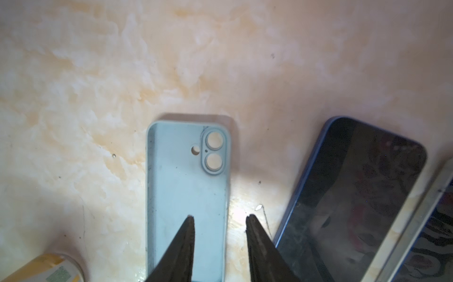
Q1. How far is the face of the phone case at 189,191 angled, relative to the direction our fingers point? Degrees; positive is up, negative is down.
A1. 21

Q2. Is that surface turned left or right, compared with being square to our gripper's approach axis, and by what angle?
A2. left by 7 deg

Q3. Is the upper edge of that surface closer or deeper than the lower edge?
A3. closer

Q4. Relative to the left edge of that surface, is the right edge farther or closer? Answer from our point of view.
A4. closer

